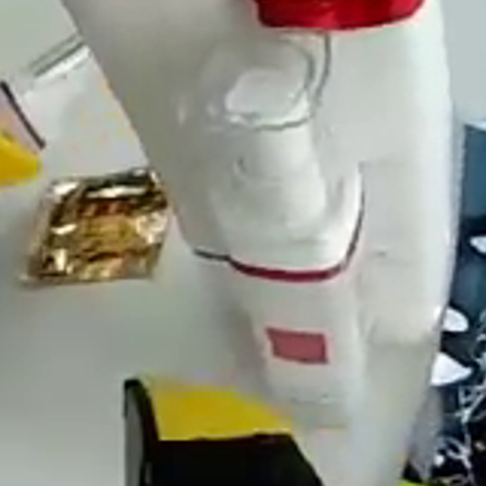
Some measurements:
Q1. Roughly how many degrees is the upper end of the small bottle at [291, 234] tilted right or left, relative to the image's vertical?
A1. 14° left

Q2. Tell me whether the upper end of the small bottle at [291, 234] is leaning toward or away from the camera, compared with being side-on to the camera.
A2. Toward the camera

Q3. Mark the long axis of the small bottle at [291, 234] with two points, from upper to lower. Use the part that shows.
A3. [233, 45] and [329, 426]

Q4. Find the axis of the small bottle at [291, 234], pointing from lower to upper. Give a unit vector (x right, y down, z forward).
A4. (-0.25, -0.70, -0.67)

